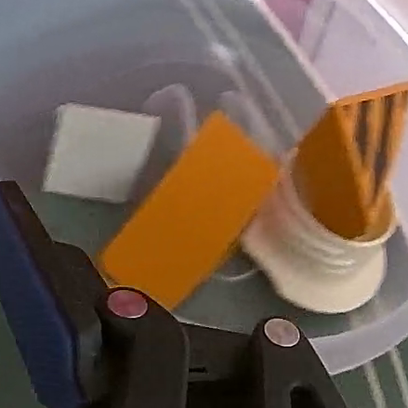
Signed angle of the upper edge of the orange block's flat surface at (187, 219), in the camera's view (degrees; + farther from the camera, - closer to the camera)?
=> -3
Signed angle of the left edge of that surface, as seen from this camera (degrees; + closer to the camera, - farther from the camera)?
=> 1
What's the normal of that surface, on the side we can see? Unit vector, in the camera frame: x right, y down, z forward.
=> [0.04, 0.02, -1.00]
